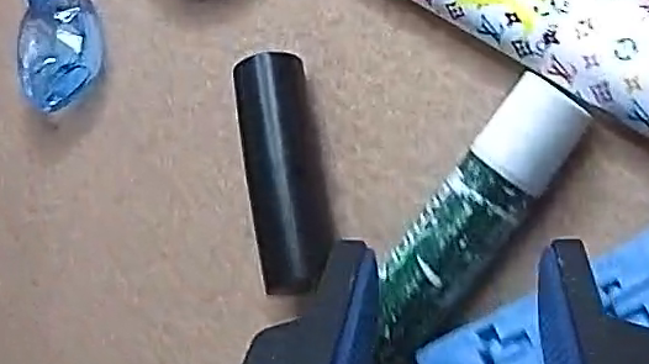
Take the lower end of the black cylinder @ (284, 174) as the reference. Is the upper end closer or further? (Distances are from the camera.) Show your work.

Ends: upper (265, 51); lower (306, 296)
Axis, lower to upper (right, down, forward): x=-0.17, y=-0.96, z=0.23
Result: further

